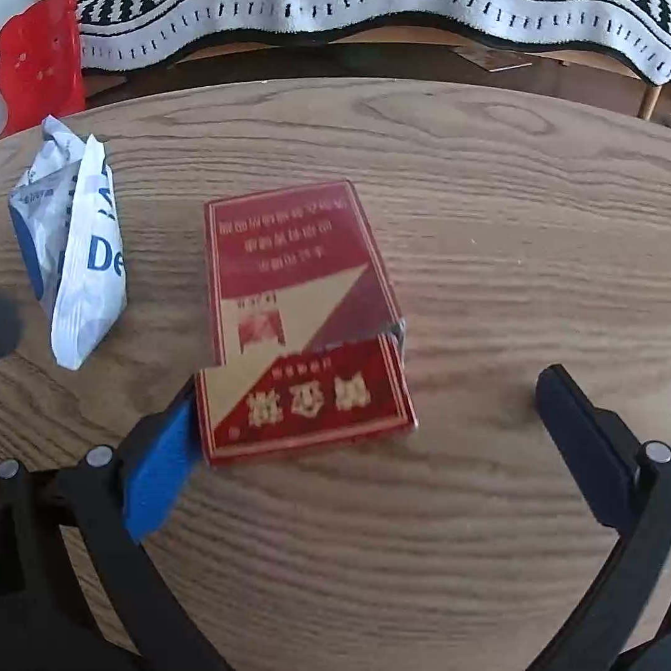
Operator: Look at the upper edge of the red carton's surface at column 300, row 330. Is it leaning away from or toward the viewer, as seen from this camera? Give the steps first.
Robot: Normal (right, down, forward): [-0.10, -0.39, -0.91]
Result: Away
